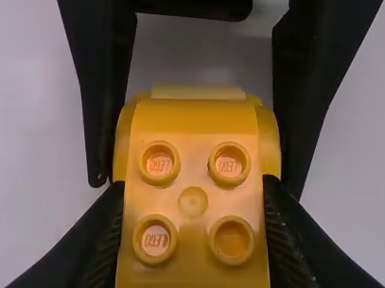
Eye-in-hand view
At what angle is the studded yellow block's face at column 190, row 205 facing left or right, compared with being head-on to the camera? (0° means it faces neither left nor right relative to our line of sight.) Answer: 0°
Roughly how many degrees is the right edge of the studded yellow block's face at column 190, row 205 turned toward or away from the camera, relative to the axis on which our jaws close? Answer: 1° away
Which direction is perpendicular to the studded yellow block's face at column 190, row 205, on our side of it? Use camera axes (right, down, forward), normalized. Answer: [0.01, -0.25, -0.97]
